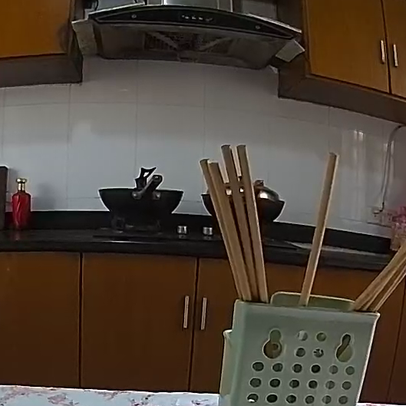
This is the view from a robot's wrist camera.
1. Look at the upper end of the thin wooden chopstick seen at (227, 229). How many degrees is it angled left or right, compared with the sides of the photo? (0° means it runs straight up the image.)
16 deg left
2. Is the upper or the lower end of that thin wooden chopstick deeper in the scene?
the lower end
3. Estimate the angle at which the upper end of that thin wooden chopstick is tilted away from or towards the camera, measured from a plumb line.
24 deg towards the camera
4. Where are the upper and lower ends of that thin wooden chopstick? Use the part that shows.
(206, 159) and (246, 300)
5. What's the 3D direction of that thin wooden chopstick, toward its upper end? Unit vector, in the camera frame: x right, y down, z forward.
x=-0.26, y=-0.91, z=-0.32
